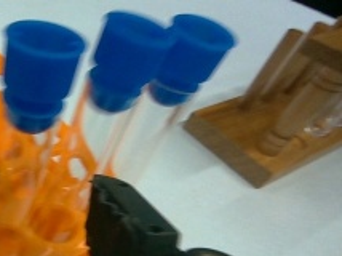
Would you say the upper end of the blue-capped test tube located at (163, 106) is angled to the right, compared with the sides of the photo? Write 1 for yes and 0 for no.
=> 1
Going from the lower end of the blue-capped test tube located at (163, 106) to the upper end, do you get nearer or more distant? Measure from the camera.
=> Nearer.
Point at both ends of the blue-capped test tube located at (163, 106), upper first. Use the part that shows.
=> (216, 21) and (118, 176)
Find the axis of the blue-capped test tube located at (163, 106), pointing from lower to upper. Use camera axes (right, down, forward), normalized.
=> x=0.42, y=-0.68, z=-0.60
